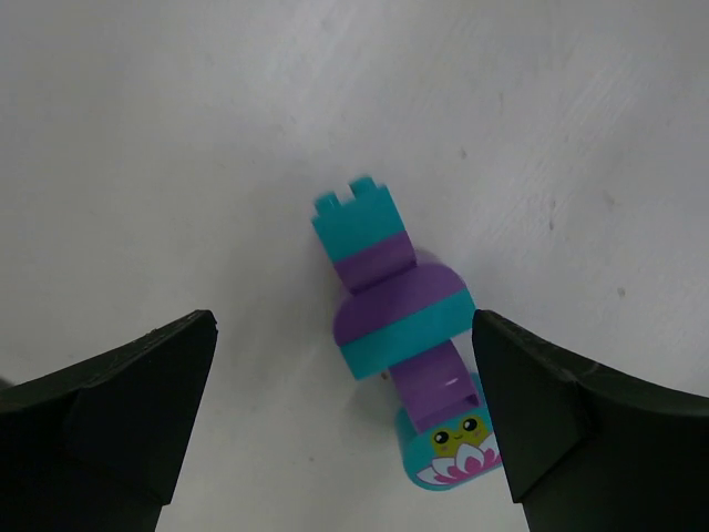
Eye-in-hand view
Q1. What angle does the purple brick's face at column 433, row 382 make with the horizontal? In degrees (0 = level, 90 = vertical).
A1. 6 degrees

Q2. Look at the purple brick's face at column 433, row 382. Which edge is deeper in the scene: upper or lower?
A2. the lower edge

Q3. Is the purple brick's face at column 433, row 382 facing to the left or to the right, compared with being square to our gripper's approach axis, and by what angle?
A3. 1 degree to the left

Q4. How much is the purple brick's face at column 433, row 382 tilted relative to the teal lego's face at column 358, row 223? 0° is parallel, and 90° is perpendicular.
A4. 4 degrees

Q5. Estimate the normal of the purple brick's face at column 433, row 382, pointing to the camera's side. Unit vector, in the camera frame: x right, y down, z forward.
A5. (-0.03, 0.21, -0.98)

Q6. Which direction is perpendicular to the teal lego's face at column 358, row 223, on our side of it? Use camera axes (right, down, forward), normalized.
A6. (0.02, 0.27, -0.96)

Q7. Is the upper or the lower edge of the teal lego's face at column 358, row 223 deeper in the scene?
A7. the lower edge

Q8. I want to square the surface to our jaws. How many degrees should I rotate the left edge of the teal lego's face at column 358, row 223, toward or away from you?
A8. turn it 2 degrees away from me

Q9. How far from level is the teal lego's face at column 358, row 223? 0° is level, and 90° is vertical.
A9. 3 degrees

